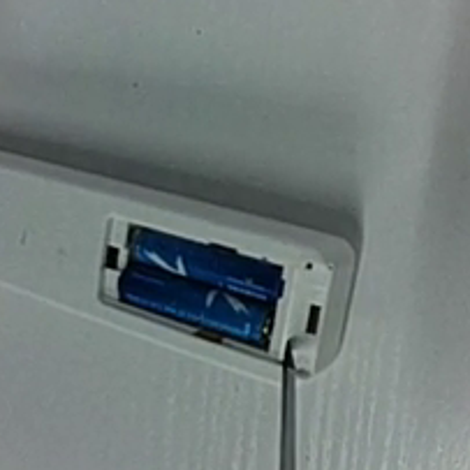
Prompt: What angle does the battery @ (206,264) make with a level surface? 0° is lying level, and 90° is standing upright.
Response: 2 degrees

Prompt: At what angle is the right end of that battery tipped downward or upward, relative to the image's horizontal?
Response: down by 16 degrees

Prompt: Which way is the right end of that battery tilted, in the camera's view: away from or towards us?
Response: towards

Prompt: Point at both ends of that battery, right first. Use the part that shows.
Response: (284,287) and (128,241)

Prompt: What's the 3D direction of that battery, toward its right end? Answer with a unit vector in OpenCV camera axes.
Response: (0.88, 0.24, -0.41)

